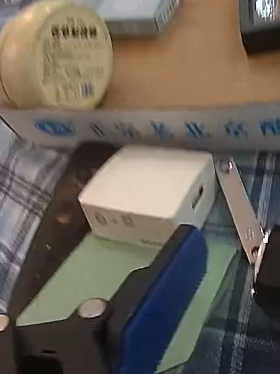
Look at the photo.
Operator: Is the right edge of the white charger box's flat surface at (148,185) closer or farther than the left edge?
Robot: closer
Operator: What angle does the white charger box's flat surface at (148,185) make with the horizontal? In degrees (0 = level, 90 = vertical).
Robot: 23°
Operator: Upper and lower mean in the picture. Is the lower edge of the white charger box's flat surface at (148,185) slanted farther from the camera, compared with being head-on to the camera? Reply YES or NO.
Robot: NO
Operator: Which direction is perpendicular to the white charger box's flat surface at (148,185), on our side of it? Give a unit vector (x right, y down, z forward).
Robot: (-0.27, -0.78, -0.57)
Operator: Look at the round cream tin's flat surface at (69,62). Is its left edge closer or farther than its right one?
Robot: closer
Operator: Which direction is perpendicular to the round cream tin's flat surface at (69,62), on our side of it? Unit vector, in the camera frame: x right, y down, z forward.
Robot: (0.74, 0.11, -0.67)
